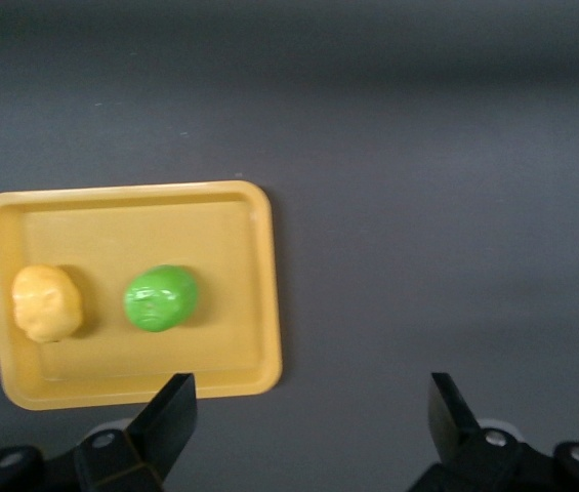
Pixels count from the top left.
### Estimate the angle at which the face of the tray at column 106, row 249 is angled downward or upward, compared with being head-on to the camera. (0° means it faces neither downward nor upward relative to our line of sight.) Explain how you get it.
Normal (right, down, forward): (-0.03, 0.11, -0.99)
Result: 8 degrees down

